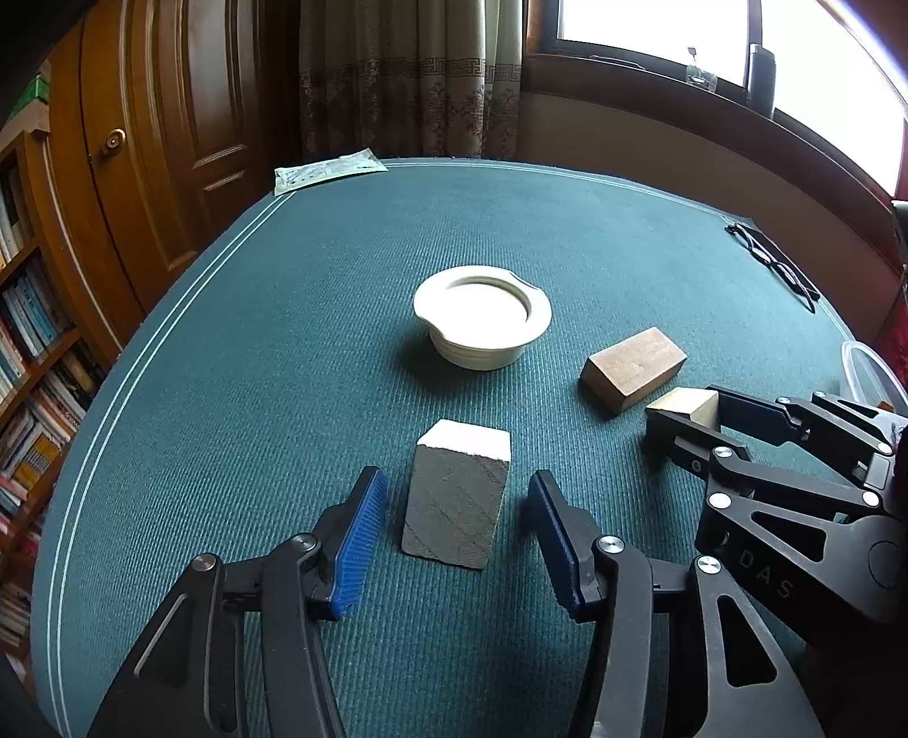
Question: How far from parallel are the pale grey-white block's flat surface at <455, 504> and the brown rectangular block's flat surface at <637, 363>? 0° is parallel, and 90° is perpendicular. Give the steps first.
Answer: Normal (right, down, forward): [-0.16, 0.03, -0.99]
Other normal: [0.02, -0.66, -0.75]
Result: 44 degrees

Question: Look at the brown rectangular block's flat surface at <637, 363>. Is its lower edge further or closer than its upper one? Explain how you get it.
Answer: Normal (right, down, forward): [0.02, -0.66, -0.75]
Result: closer

